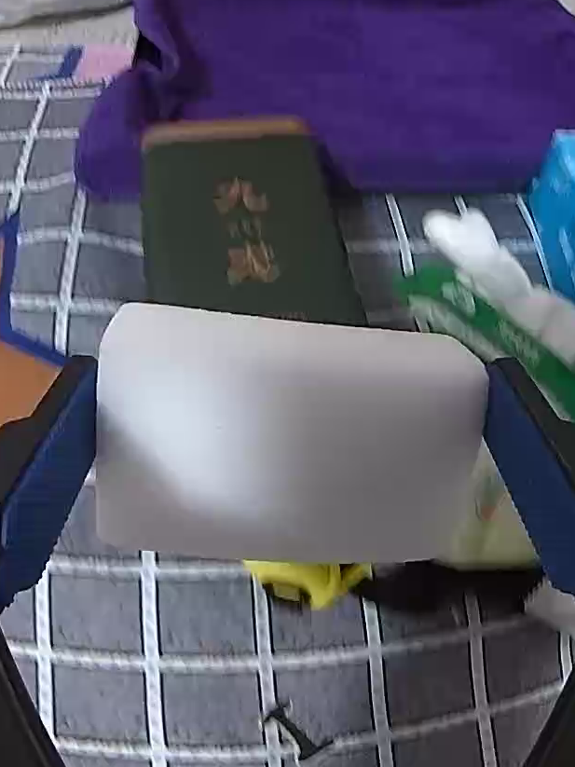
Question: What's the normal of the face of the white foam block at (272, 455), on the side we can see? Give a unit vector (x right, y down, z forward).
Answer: [0.07, 0.40, -0.91]

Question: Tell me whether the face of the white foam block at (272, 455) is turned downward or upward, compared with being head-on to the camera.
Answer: down

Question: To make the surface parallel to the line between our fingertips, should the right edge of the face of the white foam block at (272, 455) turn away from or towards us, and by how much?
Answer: turn it towards us by 4°

